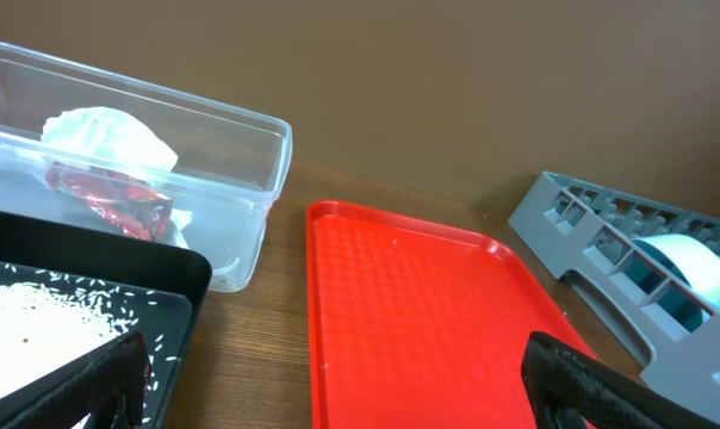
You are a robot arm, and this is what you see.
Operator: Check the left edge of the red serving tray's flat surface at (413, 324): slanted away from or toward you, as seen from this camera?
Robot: Toward me.
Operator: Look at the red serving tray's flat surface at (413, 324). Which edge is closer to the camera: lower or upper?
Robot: The lower edge.
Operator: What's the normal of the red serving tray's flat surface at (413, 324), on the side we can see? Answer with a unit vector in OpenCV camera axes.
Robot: [0.32, -0.82, -0.47]
